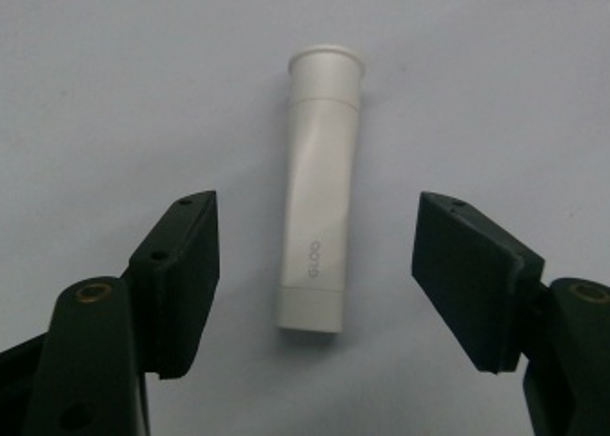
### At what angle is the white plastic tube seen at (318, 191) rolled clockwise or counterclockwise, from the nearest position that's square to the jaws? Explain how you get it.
Ends: upper (324, 45); lower (311, 329)
Axis, lower to upper (right, down, forward): x=0.05, y=-0.99, z=0.15
Fingers: x=-0.03, y=-0.32, z=0.95
Result: clockwise by 3 degrees

